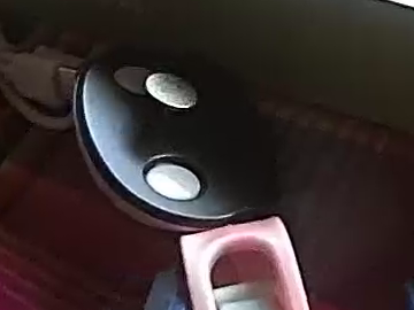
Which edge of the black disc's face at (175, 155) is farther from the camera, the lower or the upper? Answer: Upper
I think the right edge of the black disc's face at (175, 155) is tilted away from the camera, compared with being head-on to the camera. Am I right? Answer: Yep
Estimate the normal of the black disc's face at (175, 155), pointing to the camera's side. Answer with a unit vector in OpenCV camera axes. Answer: (0.33, -0.62, -0.71)
